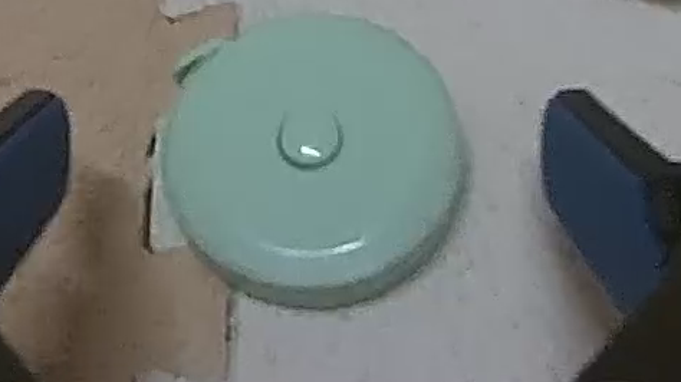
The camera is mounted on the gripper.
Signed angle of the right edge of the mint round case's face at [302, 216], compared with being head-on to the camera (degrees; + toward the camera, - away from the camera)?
5
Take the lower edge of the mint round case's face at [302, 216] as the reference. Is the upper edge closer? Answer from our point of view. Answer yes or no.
no
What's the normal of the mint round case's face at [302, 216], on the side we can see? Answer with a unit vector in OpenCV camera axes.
[-0.05, -0.35, -0.94]
